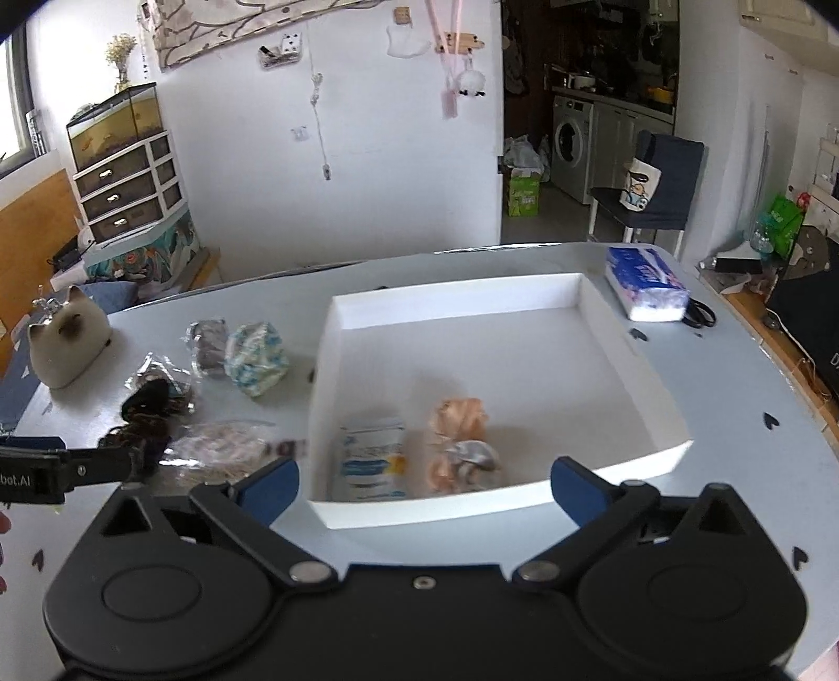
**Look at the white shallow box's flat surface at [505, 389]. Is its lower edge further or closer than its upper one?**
closer

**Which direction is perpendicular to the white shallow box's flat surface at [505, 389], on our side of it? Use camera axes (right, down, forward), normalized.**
[-0.07, -0.76, -0.65]

